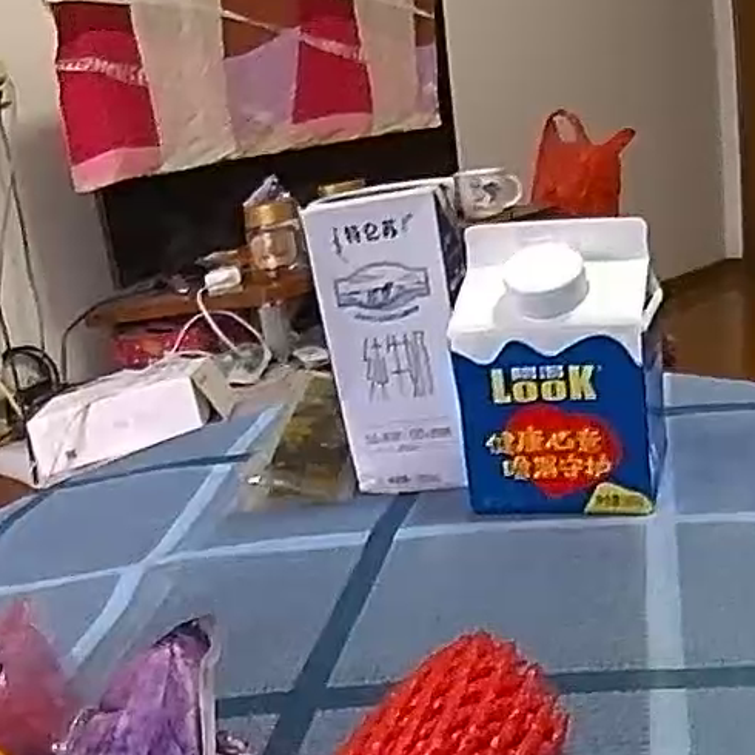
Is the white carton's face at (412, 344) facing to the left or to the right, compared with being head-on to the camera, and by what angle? 15 deg to the left
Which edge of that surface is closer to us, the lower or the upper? the upper edge
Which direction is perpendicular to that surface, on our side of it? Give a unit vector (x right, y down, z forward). x=-0.28, y=0.31, z=-0.91
